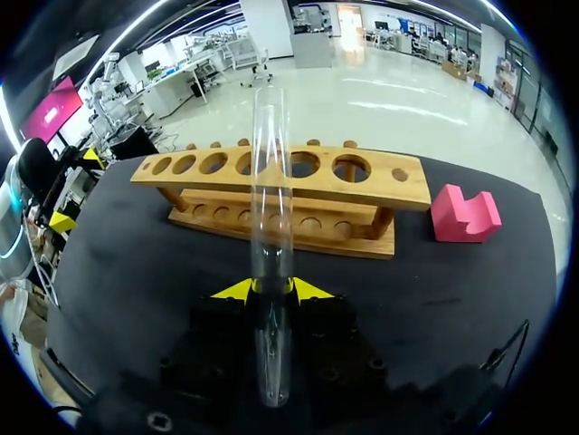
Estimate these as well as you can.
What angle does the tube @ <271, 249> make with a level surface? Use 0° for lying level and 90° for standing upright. 27 deg.
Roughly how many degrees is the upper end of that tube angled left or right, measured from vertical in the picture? Left by 1 deg.
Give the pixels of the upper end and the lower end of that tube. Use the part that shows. <270, 87> and <275, 407>
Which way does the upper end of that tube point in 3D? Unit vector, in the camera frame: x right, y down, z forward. [-0.02, -1.00, 0.09]
